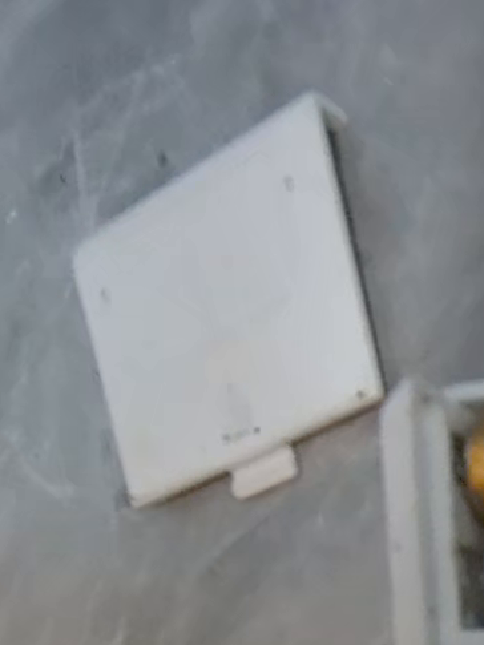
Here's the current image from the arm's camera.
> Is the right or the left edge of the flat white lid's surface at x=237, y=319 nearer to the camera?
Right.
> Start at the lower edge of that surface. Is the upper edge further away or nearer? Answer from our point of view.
Further away.
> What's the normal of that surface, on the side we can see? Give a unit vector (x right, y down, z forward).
x=-0.72, y=-0.22, z=-0.66
